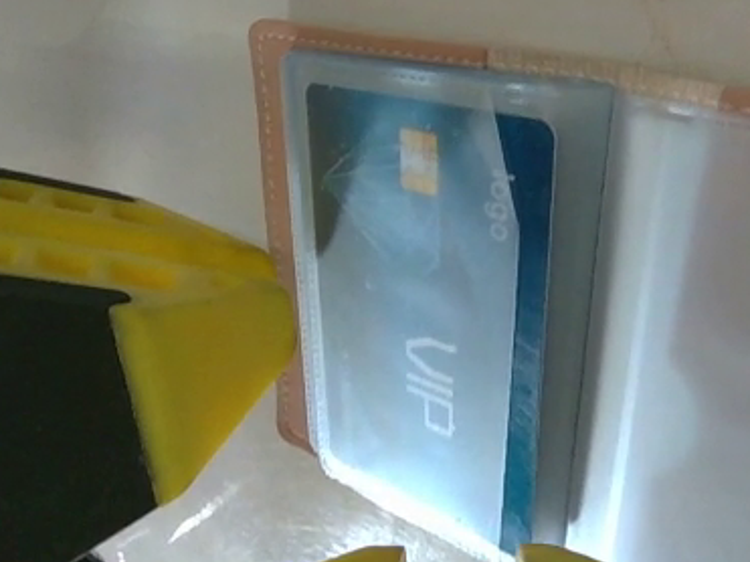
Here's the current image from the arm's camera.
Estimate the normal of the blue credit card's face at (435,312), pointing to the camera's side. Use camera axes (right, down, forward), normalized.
(-0.70, 0.30, -0.65)
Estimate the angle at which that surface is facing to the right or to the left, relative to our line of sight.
43 degrees left
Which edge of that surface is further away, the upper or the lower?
lower
